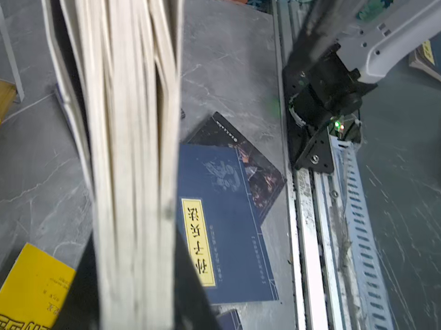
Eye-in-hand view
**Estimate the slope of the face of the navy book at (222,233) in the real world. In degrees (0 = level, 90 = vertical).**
9 deg.

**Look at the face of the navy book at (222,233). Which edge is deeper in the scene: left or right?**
The right edge.

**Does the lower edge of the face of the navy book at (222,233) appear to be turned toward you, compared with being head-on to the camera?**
Yes.

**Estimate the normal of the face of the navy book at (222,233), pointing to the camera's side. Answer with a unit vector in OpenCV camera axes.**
(0.49, -0.38, -0.78)

